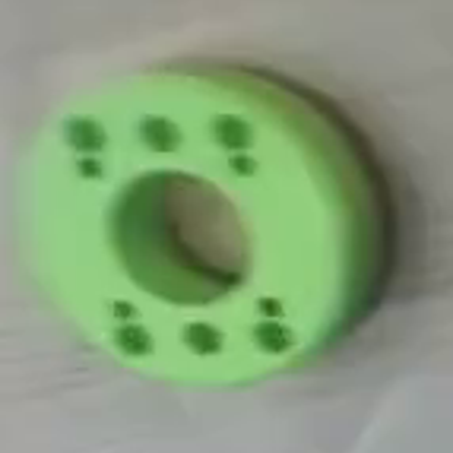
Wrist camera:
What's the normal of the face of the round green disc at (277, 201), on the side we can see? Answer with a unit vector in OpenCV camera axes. [-0.55, 0.28, -0.79]
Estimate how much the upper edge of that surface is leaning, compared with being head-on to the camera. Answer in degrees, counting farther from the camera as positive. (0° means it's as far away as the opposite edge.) -18
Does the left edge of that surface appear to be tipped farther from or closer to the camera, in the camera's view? Farther
